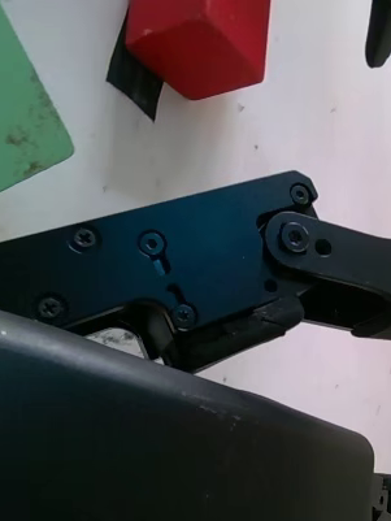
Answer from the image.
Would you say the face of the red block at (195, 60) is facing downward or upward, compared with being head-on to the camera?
downward

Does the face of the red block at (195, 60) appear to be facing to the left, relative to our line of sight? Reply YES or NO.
YES

